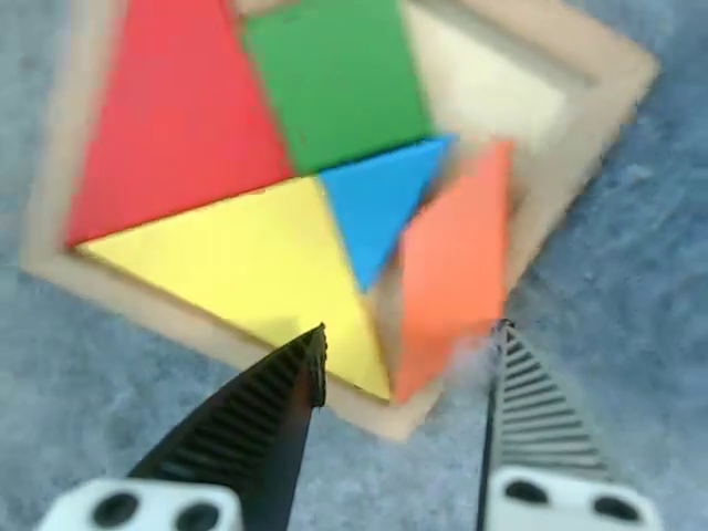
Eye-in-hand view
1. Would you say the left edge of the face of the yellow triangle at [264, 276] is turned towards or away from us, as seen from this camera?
Away.
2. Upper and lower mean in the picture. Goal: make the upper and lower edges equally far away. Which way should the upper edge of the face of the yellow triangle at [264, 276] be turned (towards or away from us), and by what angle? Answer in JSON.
{"turn": "away", "degrees": 25}
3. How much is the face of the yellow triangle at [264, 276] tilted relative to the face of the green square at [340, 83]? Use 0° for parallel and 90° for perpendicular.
2 deg.
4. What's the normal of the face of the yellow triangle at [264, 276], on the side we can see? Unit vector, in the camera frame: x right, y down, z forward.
x=-0.11, y=0.39, z=-0.92
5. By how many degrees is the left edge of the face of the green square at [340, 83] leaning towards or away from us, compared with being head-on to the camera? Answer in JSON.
{"direction": "away", "degrees": 6}
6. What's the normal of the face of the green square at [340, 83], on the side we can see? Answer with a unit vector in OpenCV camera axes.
x=-0.09, y=0.37, z=-0.93
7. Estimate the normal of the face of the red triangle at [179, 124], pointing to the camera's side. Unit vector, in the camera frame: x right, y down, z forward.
x=-0.11, y=0.36, z=-0.93
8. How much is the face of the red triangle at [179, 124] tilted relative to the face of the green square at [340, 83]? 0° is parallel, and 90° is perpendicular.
1 deg.
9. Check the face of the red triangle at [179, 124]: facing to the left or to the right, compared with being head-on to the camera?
Left.
